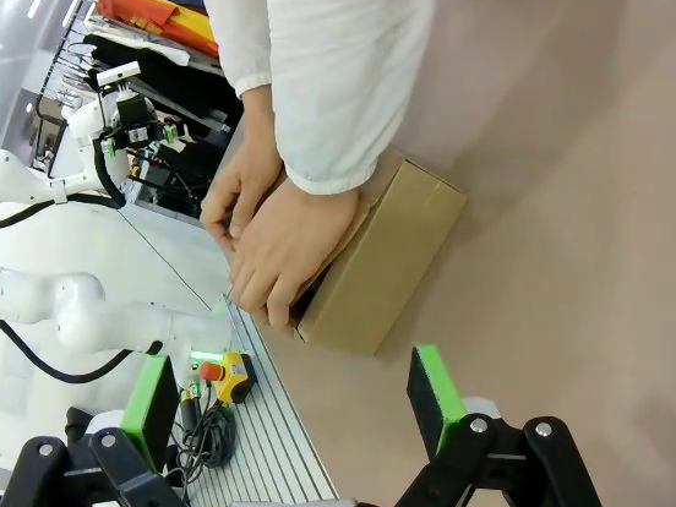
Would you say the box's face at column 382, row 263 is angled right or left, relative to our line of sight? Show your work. Normal (right, down, forward): [0.41, 0.46, -0.79]
Result: Right.
